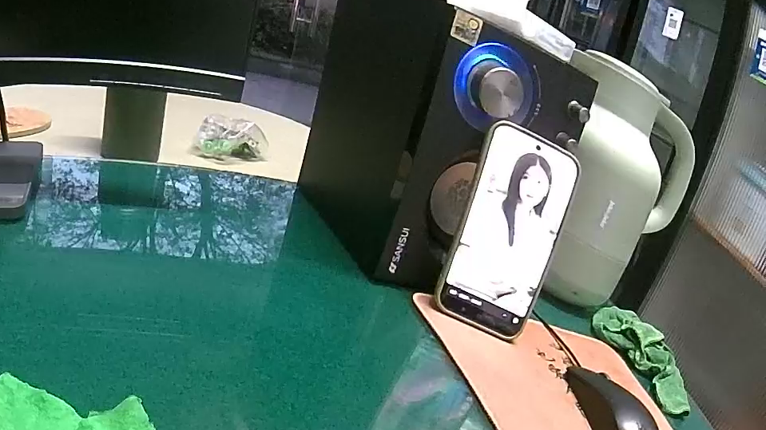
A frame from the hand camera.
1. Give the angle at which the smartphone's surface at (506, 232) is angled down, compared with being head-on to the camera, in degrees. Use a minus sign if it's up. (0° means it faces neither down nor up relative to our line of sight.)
10
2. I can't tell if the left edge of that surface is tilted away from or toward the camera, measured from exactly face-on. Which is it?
toward
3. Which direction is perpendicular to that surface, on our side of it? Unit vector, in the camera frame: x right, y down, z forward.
(0.10, 0.14, -0.98)
